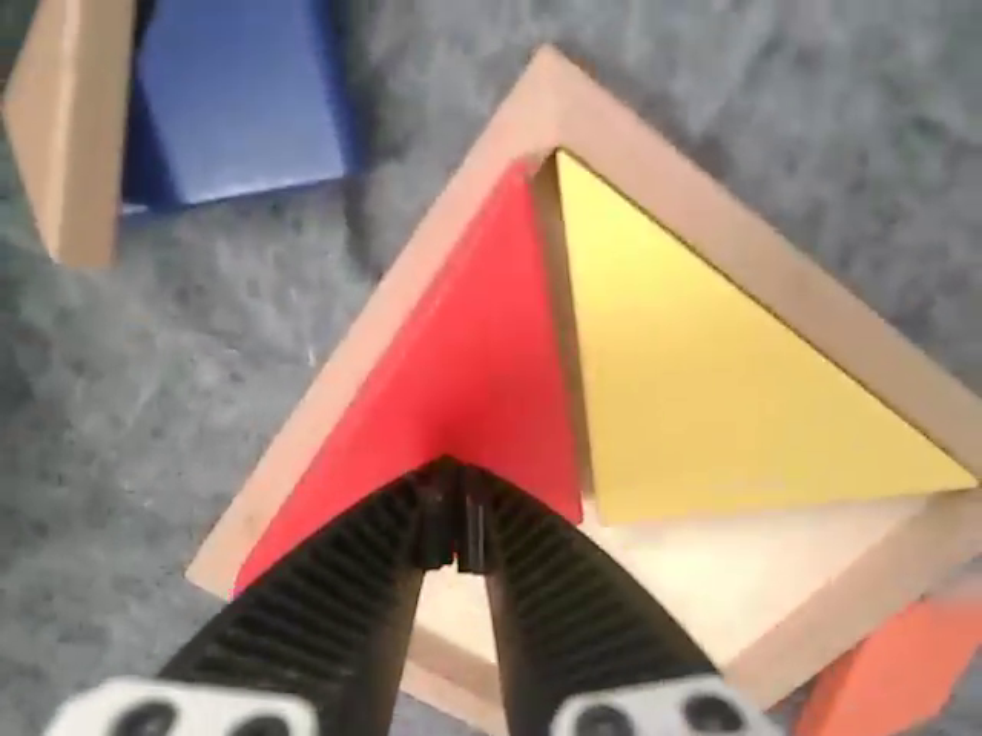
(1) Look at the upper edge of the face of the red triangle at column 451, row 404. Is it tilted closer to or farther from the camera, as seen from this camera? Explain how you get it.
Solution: Normal (right, down, forward): x=0.02, y=0.44, z=-0.90
Result: closer
